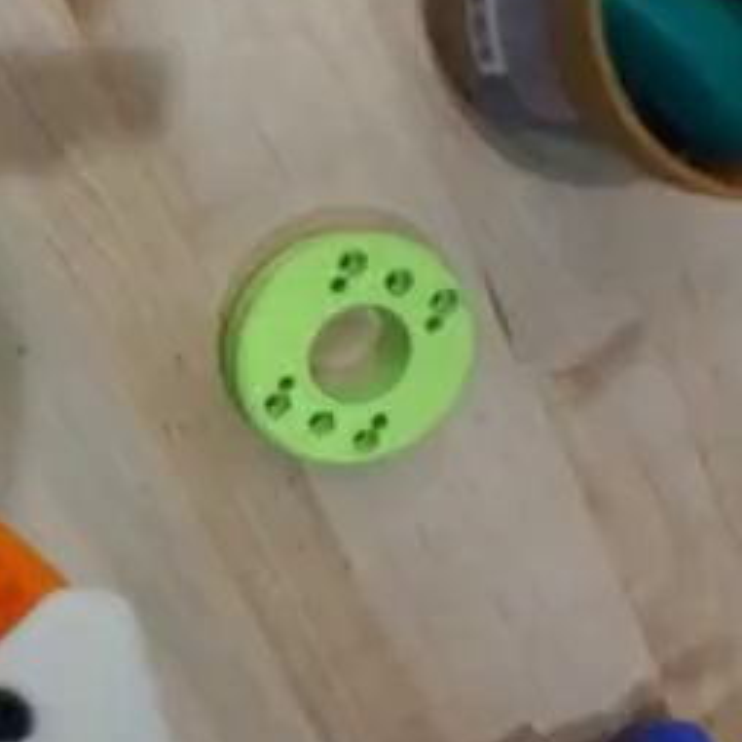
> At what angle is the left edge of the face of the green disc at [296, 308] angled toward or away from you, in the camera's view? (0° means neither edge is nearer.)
23° toward me
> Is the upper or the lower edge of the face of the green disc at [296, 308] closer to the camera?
The upper edge
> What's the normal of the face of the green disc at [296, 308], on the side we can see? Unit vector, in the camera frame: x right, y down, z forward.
x=0.43, y=0.23, z=-0.87
